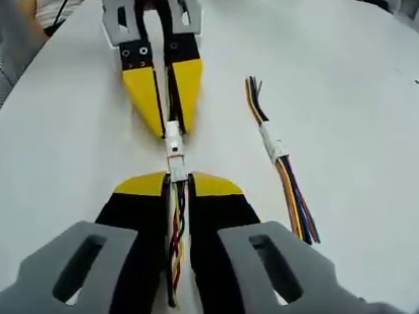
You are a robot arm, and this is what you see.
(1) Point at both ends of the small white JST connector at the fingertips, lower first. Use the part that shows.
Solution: x=178, y=181 and x=171, y=121
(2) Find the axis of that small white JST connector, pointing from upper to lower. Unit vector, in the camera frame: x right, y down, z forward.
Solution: (0.16, 0.99, -0.03)
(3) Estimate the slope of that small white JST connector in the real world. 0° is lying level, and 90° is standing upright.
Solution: 29°
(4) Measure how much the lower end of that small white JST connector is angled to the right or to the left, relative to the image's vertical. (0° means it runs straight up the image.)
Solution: 7° right
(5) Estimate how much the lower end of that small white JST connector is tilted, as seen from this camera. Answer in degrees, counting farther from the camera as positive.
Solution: -5
